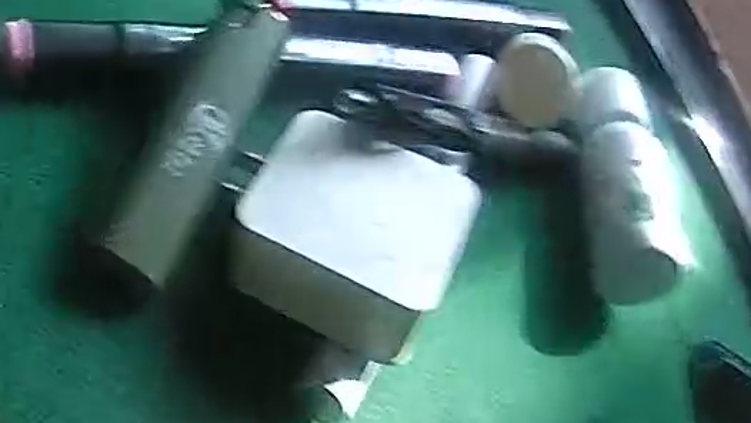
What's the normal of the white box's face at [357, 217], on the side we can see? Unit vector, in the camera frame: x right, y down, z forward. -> x=0.25, y=-0.64, z=-0.72
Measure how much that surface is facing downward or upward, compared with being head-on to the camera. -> 41 degrees upward
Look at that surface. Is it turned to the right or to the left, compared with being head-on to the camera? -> to the right
